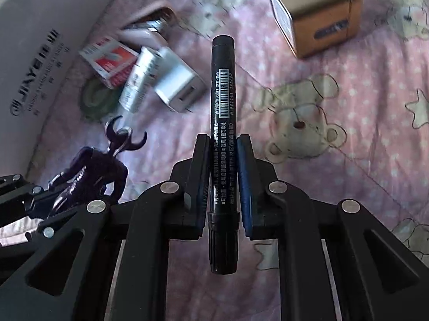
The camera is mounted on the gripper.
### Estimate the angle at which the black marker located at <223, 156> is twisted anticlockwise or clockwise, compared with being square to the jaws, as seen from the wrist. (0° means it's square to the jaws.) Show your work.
Ends: upper <223, 35>; lower <223, 275>
Axis, lower to upper (right, down, forward): (0.01, -0.99, 0.14)
Fingers: (0.03, -0.56, 0.83)
Result: 0 deg

